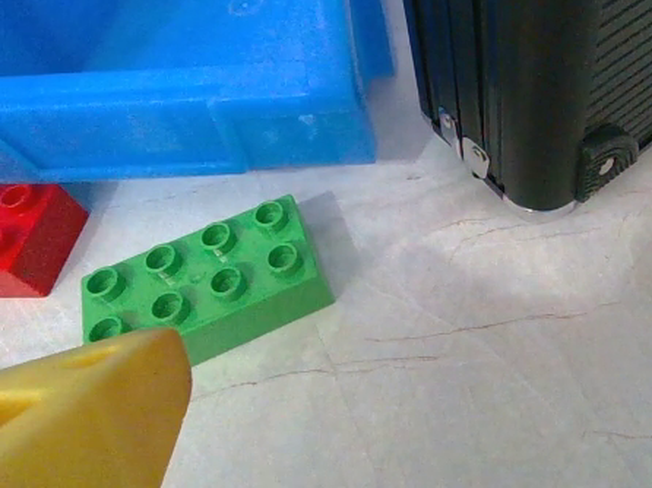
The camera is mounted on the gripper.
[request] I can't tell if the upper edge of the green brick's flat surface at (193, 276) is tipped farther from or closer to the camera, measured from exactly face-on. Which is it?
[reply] farther
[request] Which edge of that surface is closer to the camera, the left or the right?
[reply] right
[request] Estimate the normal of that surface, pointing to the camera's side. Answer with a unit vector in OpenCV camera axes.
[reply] [-0.23, -0.51, -0.83]
